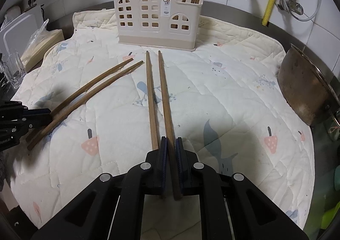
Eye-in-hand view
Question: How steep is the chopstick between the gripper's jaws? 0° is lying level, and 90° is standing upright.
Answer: 1°

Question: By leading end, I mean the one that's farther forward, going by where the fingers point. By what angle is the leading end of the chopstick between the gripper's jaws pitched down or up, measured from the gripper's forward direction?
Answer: 37° up

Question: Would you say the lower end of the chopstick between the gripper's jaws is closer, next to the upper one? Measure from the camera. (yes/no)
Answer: yes

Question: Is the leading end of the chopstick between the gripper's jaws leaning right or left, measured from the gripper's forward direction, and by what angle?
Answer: 8° left

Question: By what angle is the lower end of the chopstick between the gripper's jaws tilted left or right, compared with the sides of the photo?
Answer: 7° right

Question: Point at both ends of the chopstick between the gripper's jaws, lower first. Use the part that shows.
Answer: (178, 199) and (159, 50)

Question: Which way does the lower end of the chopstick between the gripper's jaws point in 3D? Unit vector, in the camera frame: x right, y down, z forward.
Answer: [0.11, 0.83, -0.54]

